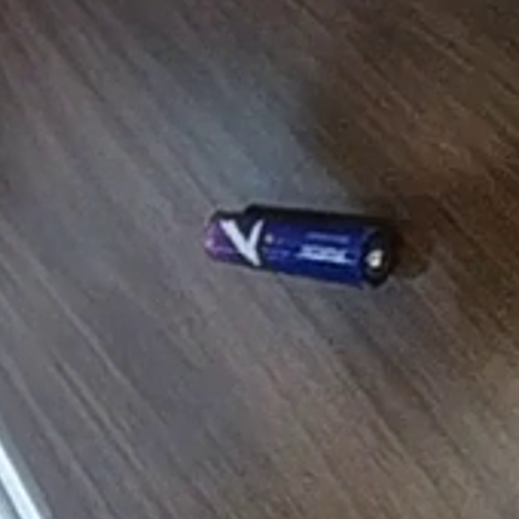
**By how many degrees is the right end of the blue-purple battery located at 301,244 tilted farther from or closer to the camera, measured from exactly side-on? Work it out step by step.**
Ends: right 397,258; left 205,228
Axis, left to right (right, down, forward): x=0.72, y=0.15, z=-0.68
Result: 41 degrees closer to the camera

